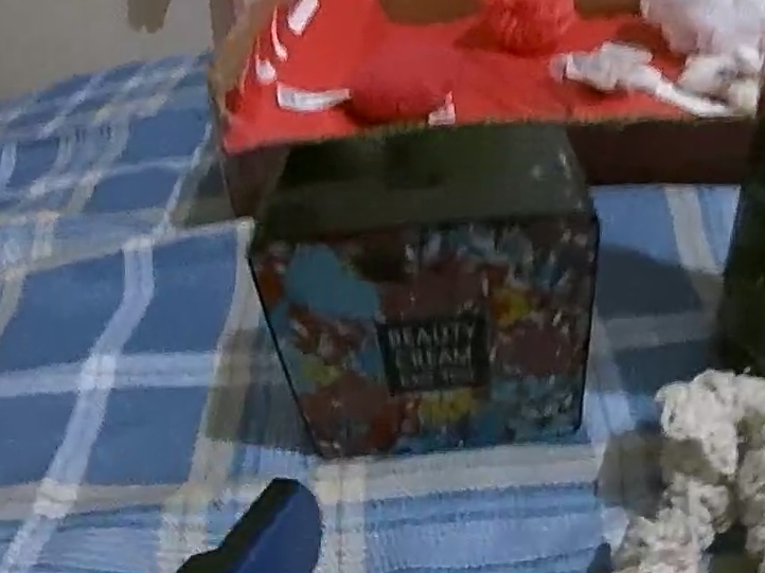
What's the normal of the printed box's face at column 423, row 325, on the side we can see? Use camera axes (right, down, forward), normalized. [-0.02, 0.62, -0.79]
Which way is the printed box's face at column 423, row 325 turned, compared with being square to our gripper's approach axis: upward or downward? downward
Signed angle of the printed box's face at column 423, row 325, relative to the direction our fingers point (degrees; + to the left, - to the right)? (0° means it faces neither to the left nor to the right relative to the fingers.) -13
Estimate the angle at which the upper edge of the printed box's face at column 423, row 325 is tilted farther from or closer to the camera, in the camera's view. 42° closer to the camera
